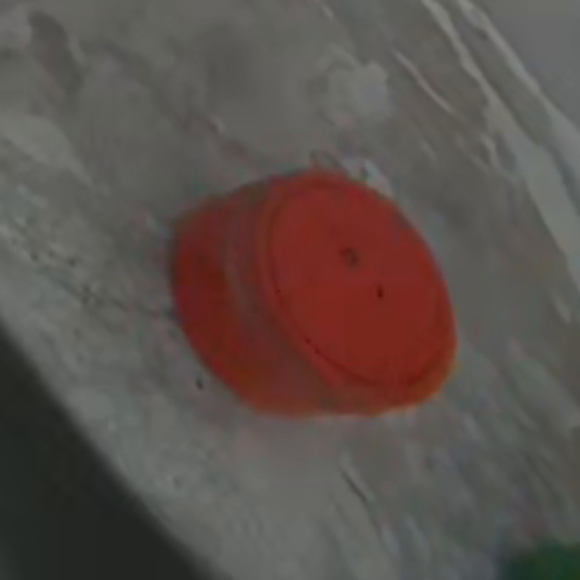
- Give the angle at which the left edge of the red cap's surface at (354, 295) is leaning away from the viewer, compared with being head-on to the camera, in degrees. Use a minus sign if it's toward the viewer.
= -26
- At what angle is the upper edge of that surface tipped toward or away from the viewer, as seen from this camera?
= 11 deg away from the viewer.
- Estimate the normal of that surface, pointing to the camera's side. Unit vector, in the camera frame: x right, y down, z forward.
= x=0.41, y=-0.16, z=-0.90
